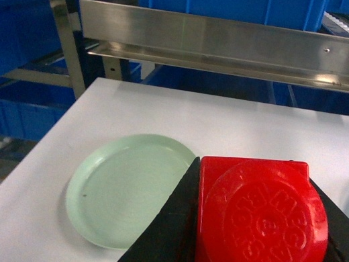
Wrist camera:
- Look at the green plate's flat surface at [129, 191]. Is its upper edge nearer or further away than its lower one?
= Further away.
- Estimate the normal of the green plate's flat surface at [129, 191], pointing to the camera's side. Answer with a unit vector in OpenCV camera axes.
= (-0.01, -0.72, -0.70)
